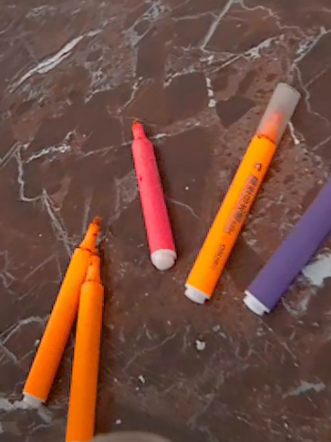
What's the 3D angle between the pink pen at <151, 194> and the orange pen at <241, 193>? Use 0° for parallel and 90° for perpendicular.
46°.
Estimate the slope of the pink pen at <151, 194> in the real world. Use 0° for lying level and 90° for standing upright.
0°.
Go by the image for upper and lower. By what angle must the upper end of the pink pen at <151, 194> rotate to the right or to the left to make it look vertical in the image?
Turn it 12° right.
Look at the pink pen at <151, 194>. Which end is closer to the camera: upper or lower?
Lower.
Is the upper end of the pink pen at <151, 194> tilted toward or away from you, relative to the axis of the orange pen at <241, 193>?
Away.
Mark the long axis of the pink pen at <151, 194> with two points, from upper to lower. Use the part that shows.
<136, 120> and <167, 269>
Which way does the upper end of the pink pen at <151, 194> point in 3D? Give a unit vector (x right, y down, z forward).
[-0.17, -0.76, 0.63]
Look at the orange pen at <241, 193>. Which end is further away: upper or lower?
Upper.
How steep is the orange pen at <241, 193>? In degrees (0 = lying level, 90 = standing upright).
1°.
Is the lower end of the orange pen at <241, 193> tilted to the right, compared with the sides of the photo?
No.
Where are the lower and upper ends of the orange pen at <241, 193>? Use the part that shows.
<193, 301> and <290, 86>
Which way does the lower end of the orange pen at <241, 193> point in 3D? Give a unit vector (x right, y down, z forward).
[-0.45, 0.88, -0.17]
